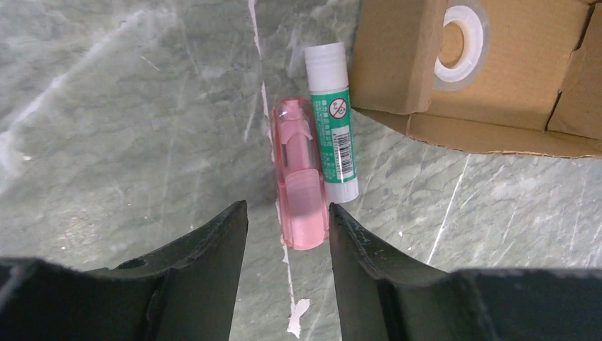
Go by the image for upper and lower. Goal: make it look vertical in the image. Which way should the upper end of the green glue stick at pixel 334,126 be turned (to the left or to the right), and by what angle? Turn it 8 deg right
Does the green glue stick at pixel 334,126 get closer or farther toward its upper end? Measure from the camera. Closer
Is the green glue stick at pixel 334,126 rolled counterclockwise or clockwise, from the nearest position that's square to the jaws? CCW
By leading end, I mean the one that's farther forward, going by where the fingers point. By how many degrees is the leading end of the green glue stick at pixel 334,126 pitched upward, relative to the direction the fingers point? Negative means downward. 61
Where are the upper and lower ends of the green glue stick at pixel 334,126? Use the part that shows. 323,45 and 344,202
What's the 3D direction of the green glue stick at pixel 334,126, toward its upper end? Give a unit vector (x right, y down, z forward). (-0.17, -0.92, -0.36)
